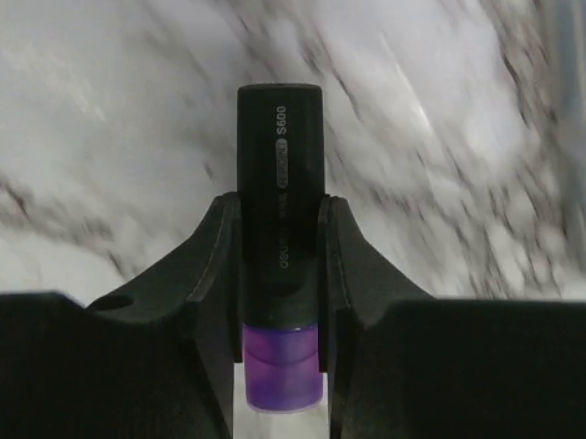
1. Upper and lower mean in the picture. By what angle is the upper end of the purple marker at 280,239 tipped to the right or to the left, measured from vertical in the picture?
to the left by 1°
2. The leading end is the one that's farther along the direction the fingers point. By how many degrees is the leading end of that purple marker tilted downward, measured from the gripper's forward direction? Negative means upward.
-35
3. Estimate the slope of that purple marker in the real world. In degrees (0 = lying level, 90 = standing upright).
25°
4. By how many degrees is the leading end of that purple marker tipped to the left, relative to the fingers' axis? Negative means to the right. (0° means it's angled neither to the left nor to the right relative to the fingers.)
1
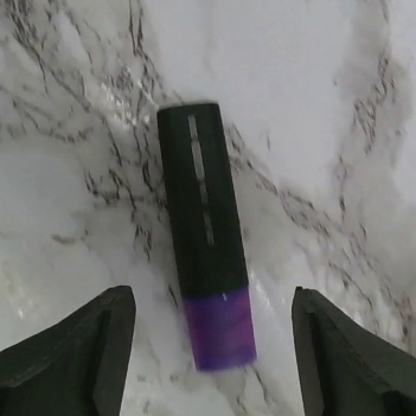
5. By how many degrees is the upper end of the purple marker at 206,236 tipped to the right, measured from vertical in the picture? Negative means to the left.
-9
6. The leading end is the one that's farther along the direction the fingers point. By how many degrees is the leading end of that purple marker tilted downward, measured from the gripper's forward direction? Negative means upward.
-49
